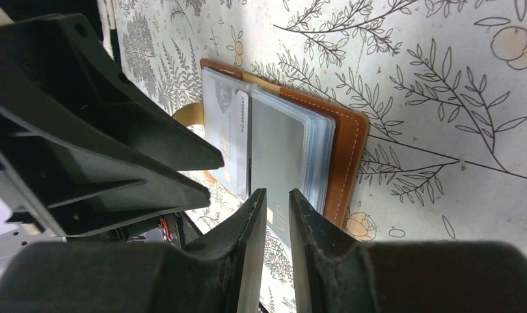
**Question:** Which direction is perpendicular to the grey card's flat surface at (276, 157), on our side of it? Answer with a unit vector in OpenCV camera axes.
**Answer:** x=-0.83, y=0.22, z=-0.51

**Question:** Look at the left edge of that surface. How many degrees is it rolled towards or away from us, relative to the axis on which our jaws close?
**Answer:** 53° away

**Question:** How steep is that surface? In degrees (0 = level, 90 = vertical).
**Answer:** 3°

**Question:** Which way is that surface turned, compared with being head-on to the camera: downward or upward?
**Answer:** down

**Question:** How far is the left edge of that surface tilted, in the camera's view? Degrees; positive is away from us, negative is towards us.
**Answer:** 56

